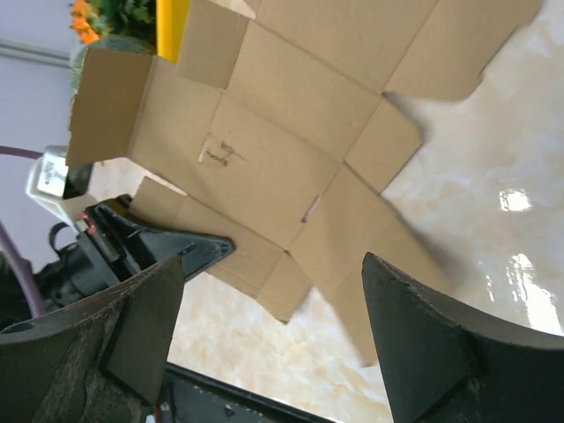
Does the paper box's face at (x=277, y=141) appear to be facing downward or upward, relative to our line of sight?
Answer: Down.
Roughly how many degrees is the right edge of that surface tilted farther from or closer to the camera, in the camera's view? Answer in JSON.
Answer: {"direction": "closer", "degrees": 12}
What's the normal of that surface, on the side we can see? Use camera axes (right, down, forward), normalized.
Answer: (-0.19, 0.37, -0.91)
